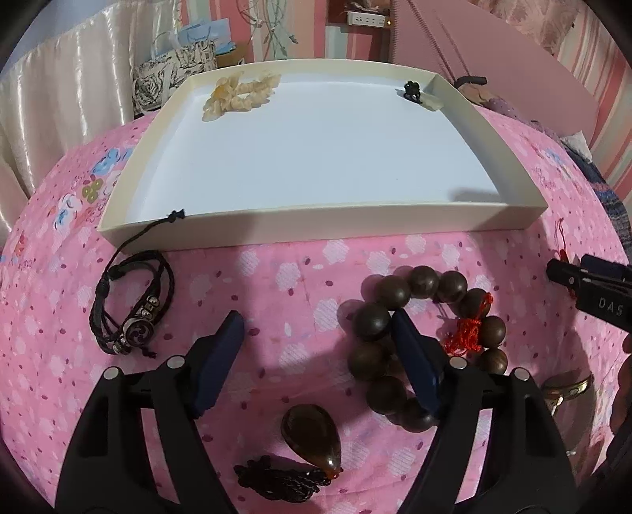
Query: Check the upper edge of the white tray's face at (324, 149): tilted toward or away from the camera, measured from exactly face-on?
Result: Away from the camera
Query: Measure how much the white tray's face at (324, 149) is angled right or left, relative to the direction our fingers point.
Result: Right by 1 degree
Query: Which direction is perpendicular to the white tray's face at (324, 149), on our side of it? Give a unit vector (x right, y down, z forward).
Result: x=0.02, y=-0.45, z=-0.89
